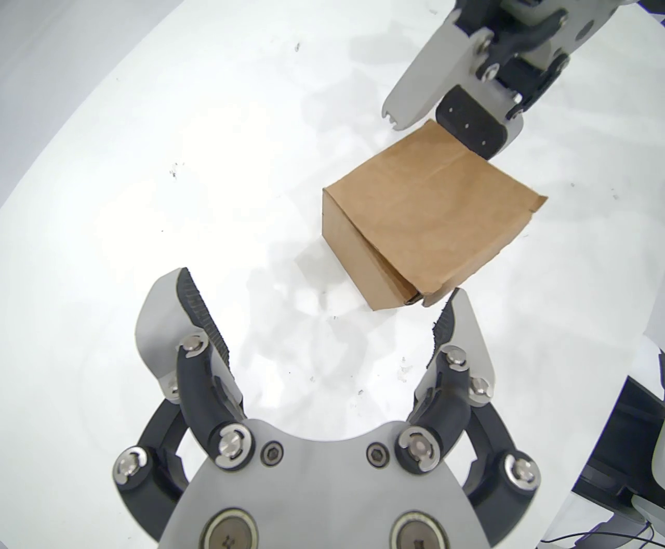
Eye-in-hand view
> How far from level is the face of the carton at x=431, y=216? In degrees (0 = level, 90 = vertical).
15°.
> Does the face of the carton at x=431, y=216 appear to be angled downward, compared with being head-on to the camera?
No.
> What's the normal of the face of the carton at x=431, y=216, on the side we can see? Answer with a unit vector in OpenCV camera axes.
x=-0.10, y=-0.35, z=-0.93
